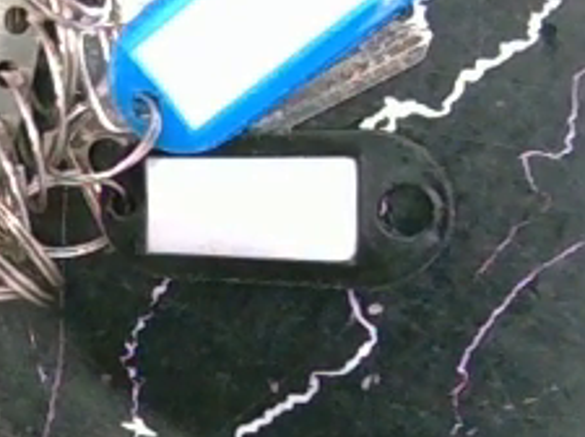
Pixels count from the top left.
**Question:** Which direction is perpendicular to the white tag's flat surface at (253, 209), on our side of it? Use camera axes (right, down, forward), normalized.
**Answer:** (-0.23, 0.19, -0.95)

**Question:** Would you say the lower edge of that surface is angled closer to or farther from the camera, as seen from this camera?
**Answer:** Farther from the camera.

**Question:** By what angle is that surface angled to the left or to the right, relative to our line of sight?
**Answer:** To the left by 15 degrees.

